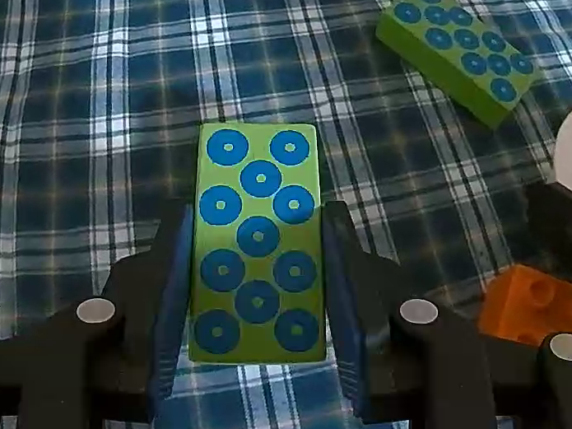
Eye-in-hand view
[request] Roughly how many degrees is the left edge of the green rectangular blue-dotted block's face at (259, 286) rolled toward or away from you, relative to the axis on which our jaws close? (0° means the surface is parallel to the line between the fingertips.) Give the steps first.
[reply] Normal (right, down, forward): x=0.06, y=-0.24, z=-0.97
Line between the fingertips: x=1.00, y=-0.01, z=0.08
Result: away by 1°
